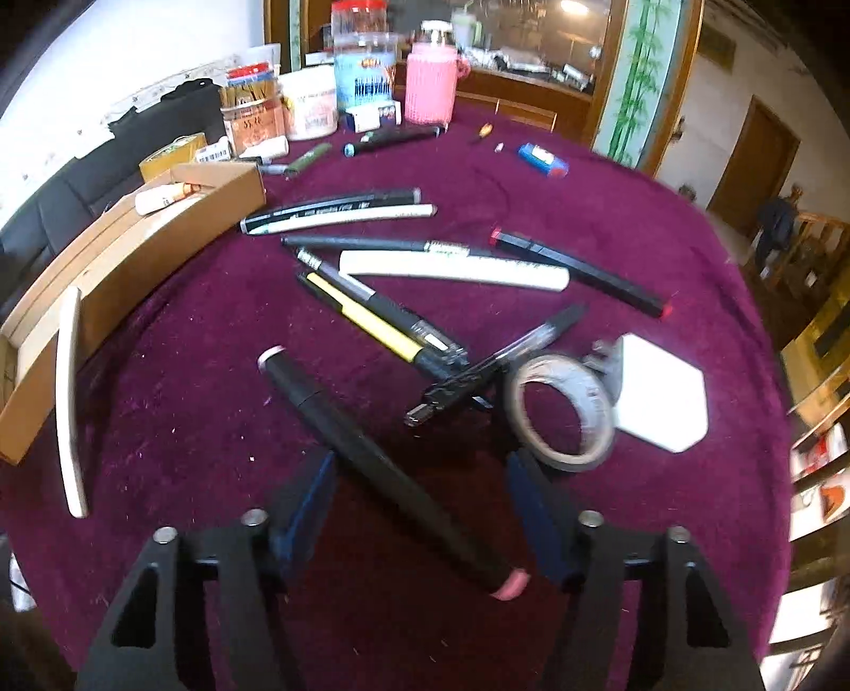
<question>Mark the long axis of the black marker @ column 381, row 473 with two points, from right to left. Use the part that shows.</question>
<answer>column 510, row 580 and column 265, row 351</answer>
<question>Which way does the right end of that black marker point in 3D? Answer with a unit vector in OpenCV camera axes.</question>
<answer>x=0.75, y=0.58, z=-0.32</answer>
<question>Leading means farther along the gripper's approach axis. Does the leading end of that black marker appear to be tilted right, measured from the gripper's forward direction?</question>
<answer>No.</answer>
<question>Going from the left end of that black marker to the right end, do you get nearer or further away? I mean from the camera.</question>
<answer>Nearer.</answer>
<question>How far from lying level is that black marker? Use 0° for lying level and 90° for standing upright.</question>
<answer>3 degrees.</answer>
